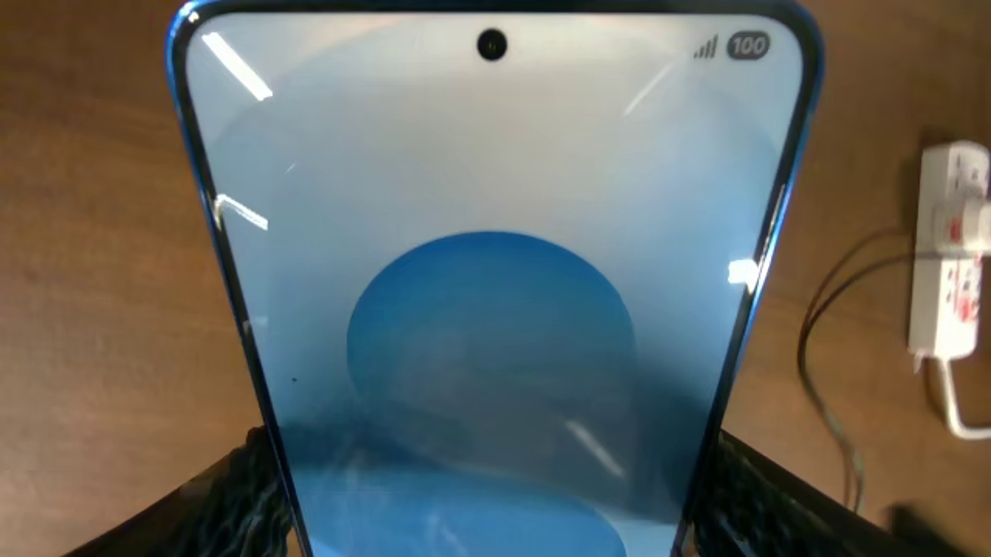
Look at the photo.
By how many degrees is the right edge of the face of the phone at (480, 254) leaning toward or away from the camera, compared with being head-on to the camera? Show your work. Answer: Normal (right, down, forward): (-0.02, 0.38, -0.92)
Result: 3° toward the camera
